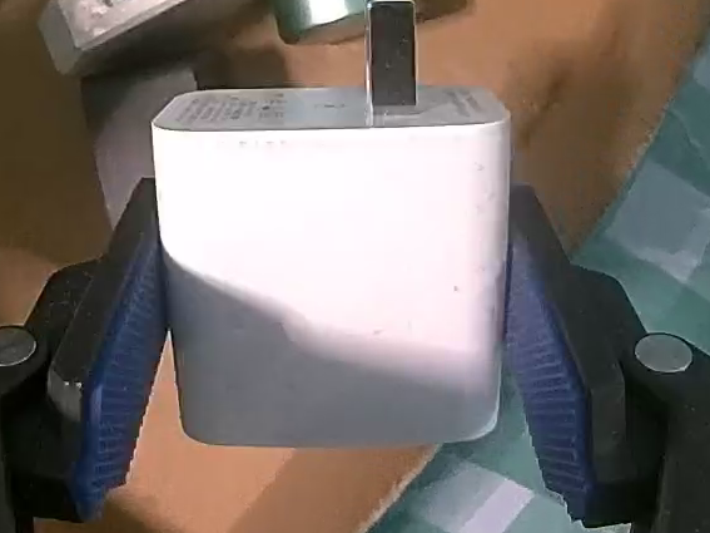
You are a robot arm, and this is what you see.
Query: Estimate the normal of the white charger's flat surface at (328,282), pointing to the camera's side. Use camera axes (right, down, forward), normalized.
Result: (0.00, 0.39, -0.92)
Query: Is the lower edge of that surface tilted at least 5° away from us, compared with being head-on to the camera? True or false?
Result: true
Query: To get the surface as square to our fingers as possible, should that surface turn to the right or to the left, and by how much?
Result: turn it 2° to the right
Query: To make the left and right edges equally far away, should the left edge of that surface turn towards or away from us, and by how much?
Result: turn it 2° towards us
